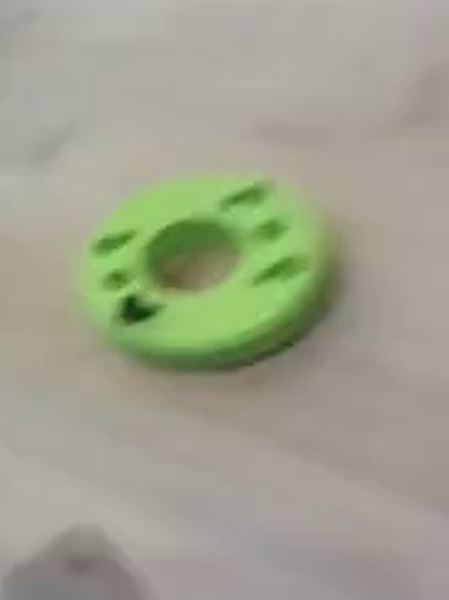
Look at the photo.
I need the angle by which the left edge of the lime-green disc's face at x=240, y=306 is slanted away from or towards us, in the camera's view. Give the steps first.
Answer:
Normal (right, down, forward): (-0.18, -0.52, -0.83)
Result: 12° away
